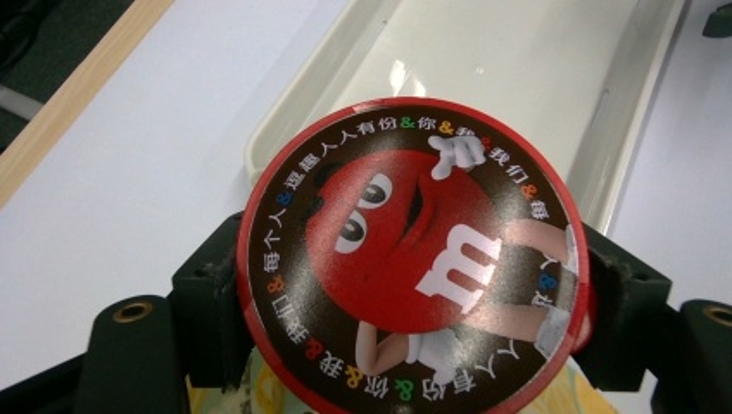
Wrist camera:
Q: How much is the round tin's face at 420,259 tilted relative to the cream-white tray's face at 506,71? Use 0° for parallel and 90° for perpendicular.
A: 6 degrees
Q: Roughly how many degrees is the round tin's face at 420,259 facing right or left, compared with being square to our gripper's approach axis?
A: 4 degrees left
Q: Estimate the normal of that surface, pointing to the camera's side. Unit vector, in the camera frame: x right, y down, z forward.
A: [-0.05, -0.27, -0.96]
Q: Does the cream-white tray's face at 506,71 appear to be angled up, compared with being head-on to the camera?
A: yes
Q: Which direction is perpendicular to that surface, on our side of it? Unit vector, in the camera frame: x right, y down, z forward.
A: [-0.13, -0.34, -0.93]
